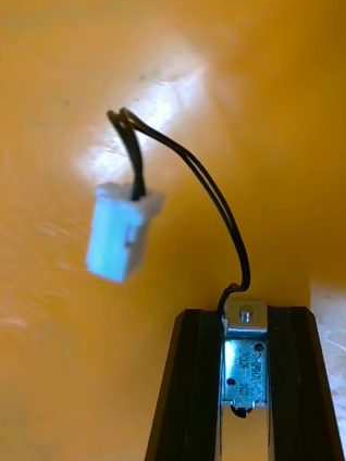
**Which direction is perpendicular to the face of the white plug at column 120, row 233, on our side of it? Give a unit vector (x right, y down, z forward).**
x=-0.20, y=0.45, z=-0.87

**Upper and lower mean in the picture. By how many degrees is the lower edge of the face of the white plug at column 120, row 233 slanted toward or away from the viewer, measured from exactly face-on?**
Away from the viewer by 28 degrees.

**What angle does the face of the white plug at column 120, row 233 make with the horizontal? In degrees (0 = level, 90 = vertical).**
1 degree.

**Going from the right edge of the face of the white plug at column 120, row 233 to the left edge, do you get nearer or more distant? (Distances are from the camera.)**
More distant.

